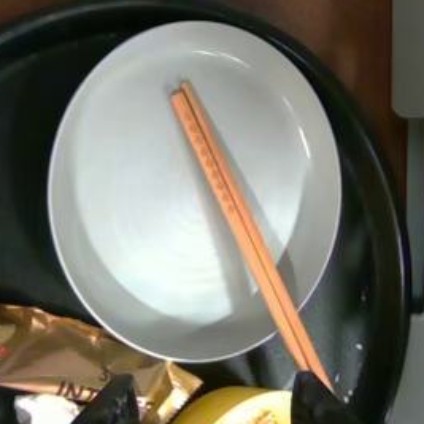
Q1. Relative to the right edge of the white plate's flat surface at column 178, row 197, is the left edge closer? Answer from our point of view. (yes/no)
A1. yes

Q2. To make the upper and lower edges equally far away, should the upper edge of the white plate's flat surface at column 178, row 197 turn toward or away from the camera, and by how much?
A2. turn it 2 degrees away from the camera

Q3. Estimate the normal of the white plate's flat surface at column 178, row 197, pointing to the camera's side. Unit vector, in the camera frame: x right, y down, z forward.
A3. x=0.53, y=0.05, z=-0.85

